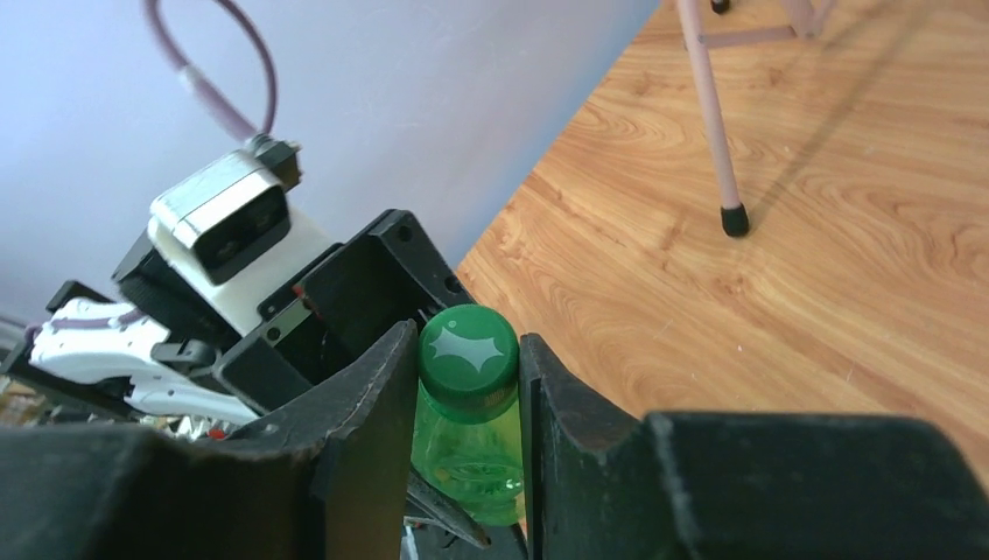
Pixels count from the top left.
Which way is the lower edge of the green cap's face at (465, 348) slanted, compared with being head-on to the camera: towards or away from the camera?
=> towards
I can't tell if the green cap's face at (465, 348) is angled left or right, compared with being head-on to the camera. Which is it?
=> left
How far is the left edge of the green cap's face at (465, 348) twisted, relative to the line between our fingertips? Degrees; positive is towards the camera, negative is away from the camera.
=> -4
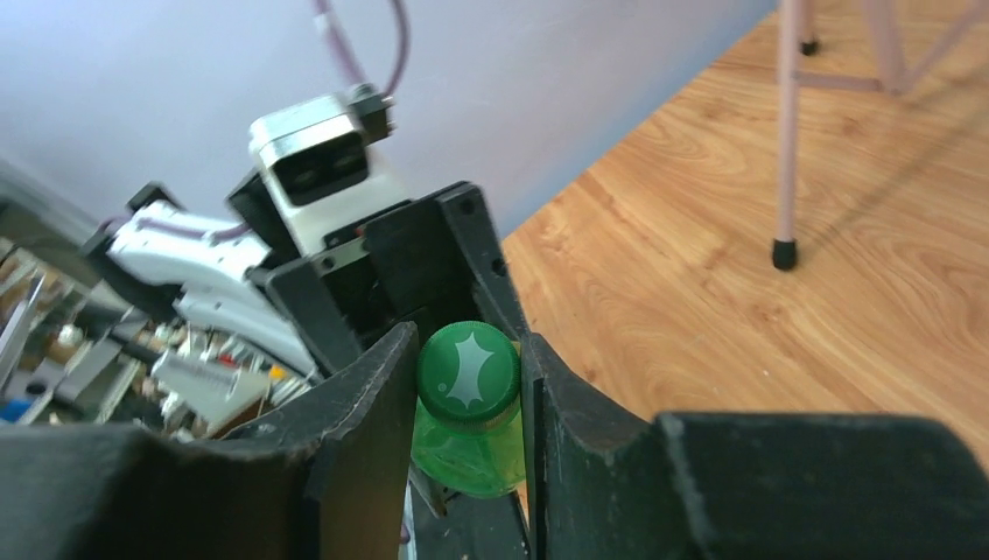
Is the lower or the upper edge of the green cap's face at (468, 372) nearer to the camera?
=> lower
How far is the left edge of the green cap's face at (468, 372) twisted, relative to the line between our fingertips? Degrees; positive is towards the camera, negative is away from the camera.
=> -5
